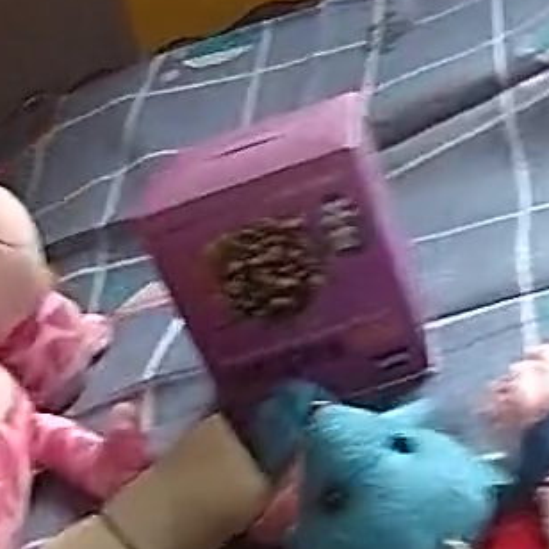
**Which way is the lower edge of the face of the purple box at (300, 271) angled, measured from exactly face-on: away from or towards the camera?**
away from the camera

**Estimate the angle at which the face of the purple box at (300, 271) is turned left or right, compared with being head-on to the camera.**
left by 3°

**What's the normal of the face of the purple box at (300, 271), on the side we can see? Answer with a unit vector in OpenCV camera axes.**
[-0.07, 0.51, -0.86]

